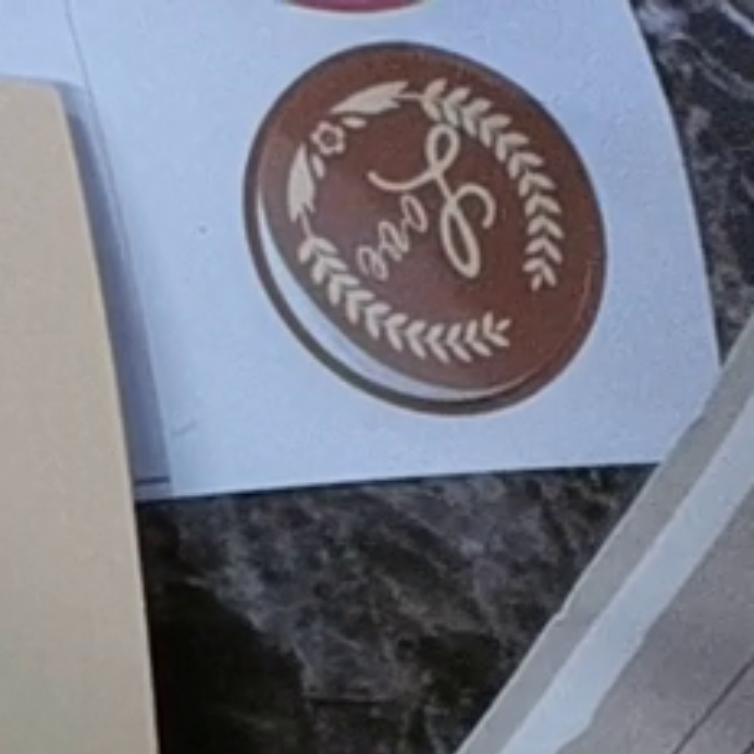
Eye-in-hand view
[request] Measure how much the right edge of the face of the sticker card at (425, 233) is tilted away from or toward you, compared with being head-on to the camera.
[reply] 14° away
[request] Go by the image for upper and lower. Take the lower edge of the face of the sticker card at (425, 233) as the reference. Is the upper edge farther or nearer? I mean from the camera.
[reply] farther
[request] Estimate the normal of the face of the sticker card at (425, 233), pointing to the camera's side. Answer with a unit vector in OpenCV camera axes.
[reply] [0.20, -0.19, -0.96]
